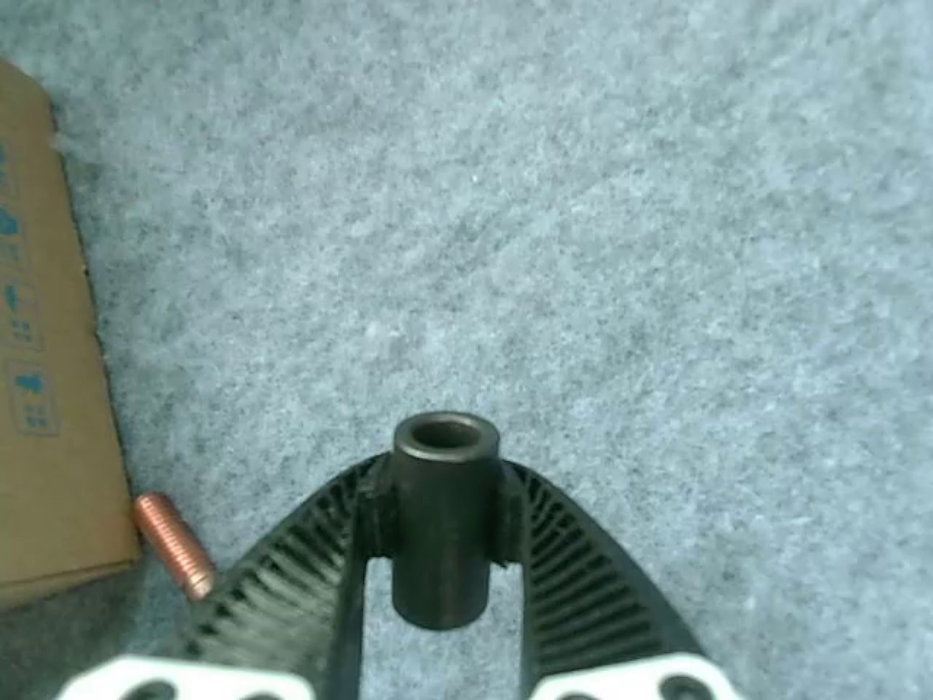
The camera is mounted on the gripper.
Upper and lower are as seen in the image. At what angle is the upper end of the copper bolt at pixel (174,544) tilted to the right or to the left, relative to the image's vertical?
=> 36 degrees left.
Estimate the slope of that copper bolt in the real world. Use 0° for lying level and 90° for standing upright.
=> 4 degrees.
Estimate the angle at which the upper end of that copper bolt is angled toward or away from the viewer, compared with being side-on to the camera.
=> 24 degrees away.
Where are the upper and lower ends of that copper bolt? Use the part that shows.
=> (139,495) and (209,592)
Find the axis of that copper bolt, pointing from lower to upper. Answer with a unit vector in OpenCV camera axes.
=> (-0.68, -0.65, 0.34)
